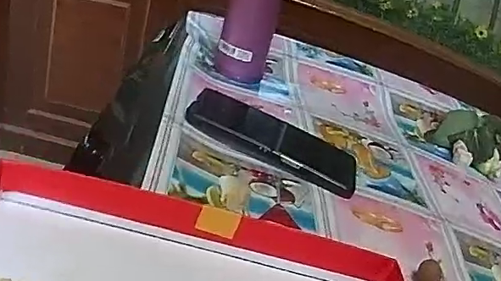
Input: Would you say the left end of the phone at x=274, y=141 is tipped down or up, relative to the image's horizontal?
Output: up
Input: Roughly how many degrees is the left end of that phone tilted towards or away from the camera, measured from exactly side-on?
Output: 0°
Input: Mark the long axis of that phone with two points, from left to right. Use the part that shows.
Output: x=188, y=103 and x=358, y=182
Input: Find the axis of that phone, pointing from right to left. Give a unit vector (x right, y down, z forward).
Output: [-0.92, -0.39, 0.04]
